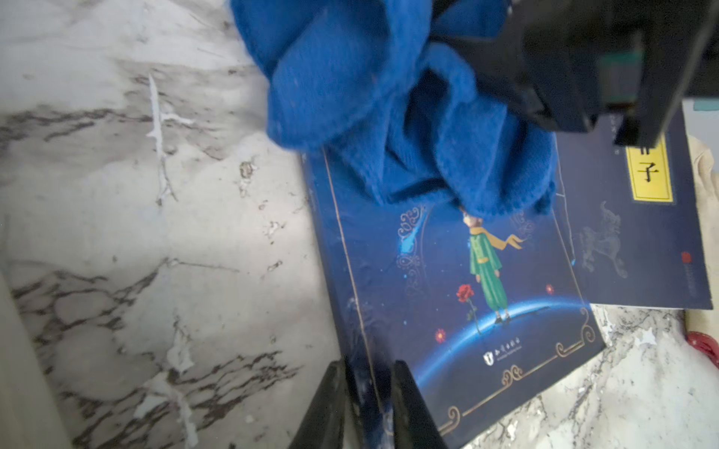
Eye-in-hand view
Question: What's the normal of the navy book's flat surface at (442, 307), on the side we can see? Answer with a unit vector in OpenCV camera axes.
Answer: [0.37, -0.17, -0.91]

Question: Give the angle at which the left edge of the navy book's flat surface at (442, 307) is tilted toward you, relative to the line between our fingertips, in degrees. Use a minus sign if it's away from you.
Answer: 22

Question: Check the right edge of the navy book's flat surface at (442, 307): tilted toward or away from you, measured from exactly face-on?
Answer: Away from me.

